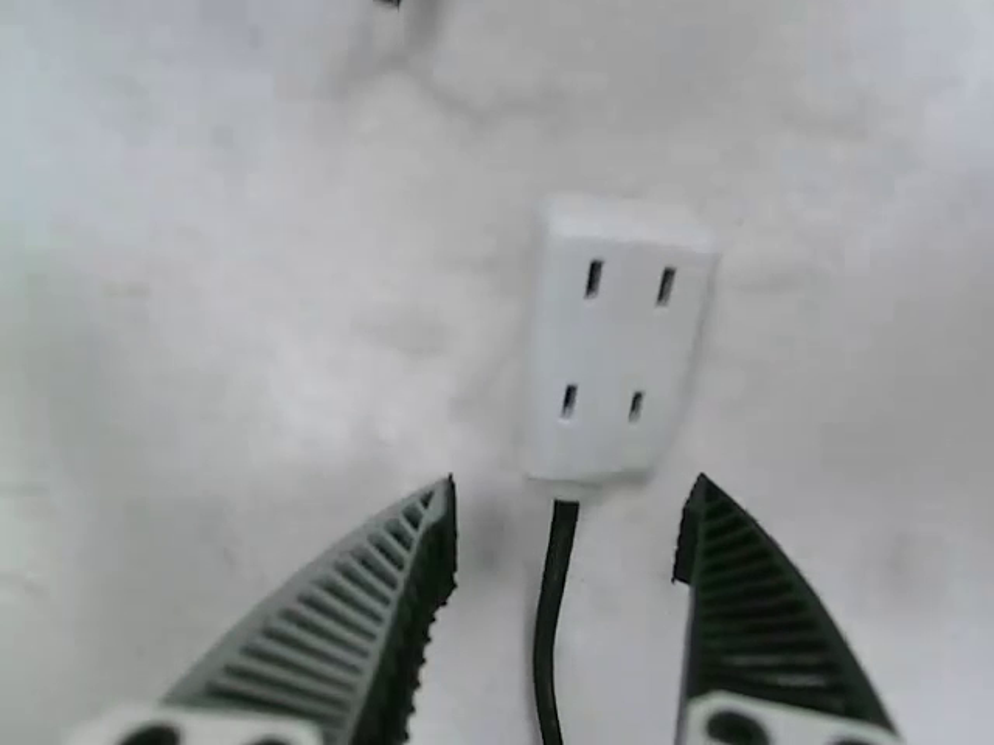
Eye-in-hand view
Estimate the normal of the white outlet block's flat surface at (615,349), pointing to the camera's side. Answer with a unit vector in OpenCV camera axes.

(0.10, 0.46, -0.88)

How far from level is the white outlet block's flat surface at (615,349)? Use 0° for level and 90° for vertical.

2°

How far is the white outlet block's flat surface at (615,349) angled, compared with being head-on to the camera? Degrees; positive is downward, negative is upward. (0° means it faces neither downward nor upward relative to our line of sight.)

27

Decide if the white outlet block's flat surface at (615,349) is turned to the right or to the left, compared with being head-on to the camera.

right

